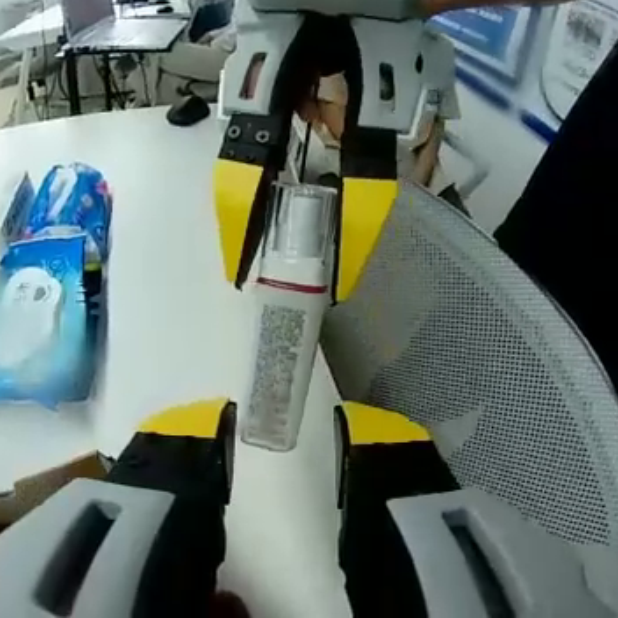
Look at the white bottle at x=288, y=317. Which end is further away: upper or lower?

The lower end.

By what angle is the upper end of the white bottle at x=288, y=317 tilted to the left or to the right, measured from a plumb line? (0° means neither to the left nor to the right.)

5° to the left.

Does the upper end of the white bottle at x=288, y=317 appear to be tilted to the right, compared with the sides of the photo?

Yes.

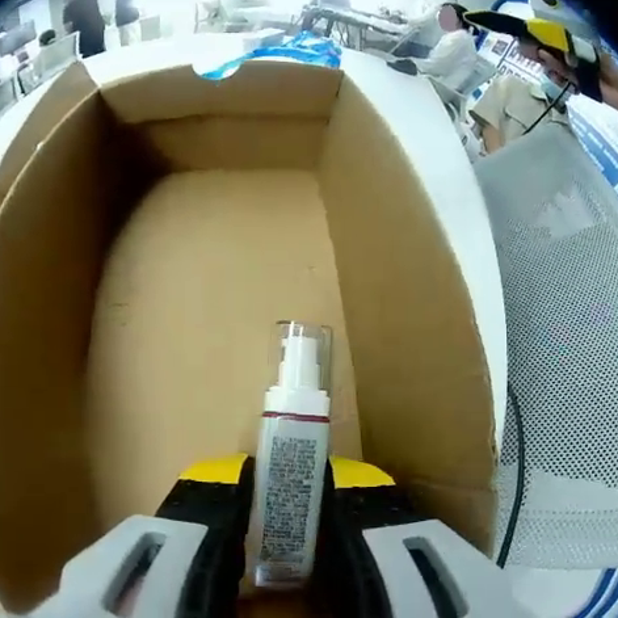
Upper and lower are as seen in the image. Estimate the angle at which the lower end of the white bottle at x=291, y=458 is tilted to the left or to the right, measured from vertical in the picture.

7° to the left.

